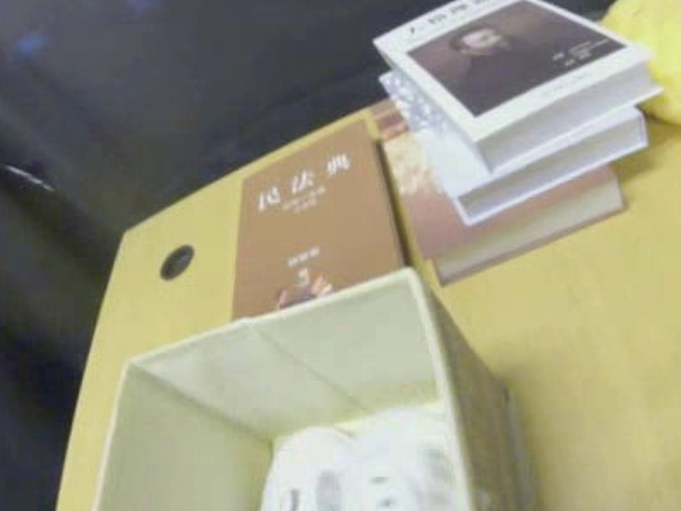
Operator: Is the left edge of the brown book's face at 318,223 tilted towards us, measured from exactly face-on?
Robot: No
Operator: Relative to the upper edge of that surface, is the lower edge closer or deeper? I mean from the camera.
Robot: Closer
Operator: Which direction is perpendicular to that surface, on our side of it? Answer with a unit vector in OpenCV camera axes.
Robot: (-0.51, -0.55, -0.66)
